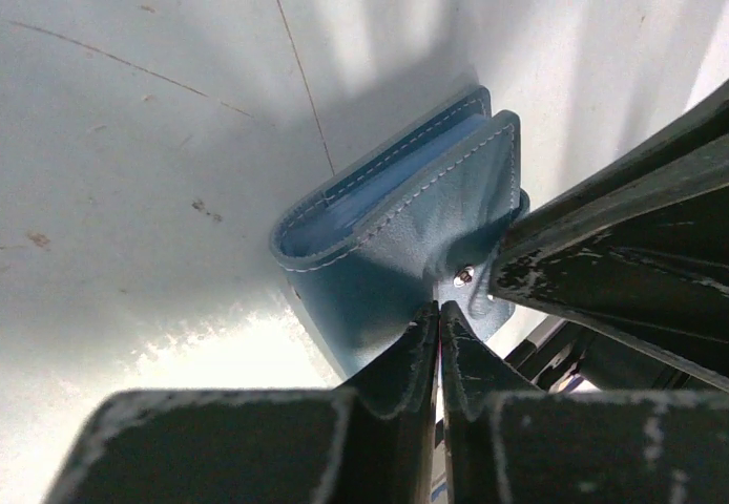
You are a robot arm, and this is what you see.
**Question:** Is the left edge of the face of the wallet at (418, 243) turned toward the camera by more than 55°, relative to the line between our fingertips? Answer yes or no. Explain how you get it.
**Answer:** Normal (right, down, forward): (0.58, 0.48, -0.65)
Line between the fingertips: (0.99, -0.01, -0.17)
Result: no

